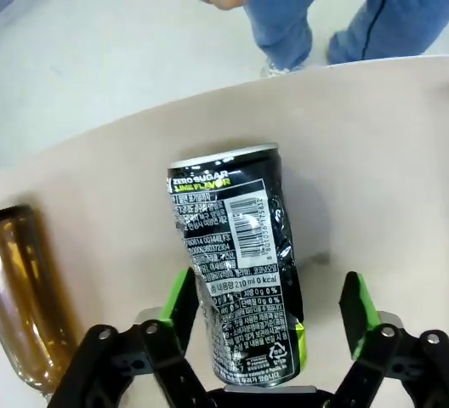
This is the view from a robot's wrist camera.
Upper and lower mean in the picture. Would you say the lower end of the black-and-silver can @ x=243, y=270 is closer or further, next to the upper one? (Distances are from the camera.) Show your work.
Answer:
Ends: lower x=269, y=387; upper x=218, y=153
Axis, upper to lower (right, down, forward): x=0.21, y=0.97, z=0.11
Result: further
